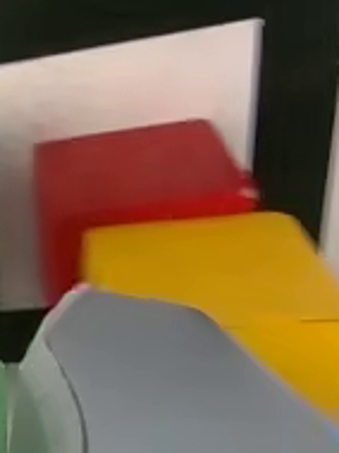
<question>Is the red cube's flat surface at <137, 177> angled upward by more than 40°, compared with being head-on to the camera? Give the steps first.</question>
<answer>Normal (right, down, forward): [-0.01, -0.86, -0.51]
Result: Yep</answer>
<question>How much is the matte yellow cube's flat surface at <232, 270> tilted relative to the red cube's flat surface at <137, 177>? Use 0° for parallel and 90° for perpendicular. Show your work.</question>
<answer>Normal (right, down, forward): [0.03, -0.87, -0.50]
Other normal: [-0.01, -0.86, -0.51]
Result: 3°</answer>
